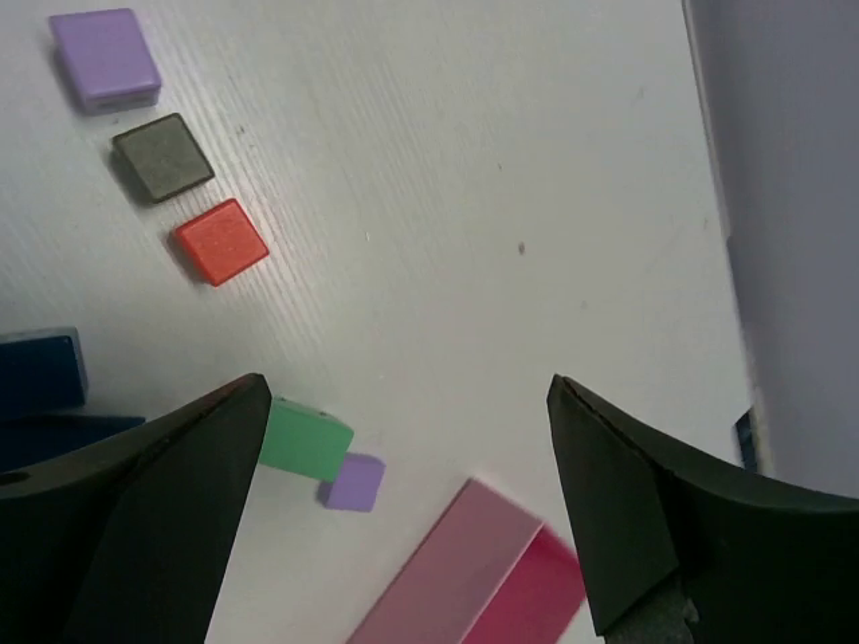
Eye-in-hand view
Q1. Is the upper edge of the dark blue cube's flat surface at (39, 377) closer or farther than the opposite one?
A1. closer

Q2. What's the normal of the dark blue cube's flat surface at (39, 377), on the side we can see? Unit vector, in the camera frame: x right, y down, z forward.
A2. x=0.49, y=0.11, z=-0.86

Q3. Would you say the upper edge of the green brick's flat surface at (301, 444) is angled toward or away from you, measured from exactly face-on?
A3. toward

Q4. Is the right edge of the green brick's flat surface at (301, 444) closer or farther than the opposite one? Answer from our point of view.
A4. farther

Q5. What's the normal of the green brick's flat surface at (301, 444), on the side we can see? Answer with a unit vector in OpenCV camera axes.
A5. x=0.51, y=0.08, z=-0.86

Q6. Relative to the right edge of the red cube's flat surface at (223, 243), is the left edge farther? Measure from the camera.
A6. no

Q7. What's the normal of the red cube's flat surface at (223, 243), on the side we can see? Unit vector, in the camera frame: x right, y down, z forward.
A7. x=0.50, y=0.14, z=-0.86

